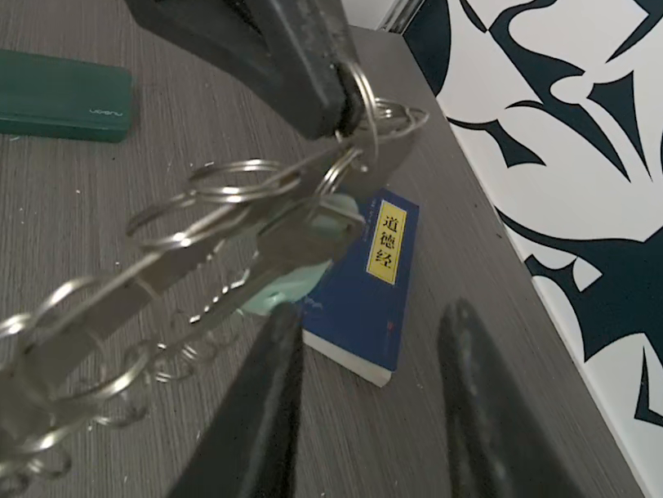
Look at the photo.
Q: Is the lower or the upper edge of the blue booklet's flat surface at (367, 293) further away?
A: The upper edge.
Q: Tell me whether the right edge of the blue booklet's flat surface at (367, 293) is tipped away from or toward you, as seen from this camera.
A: Away from me.
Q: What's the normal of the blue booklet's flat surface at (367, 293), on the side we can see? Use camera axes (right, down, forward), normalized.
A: [0.36, -0.56, -0.74]
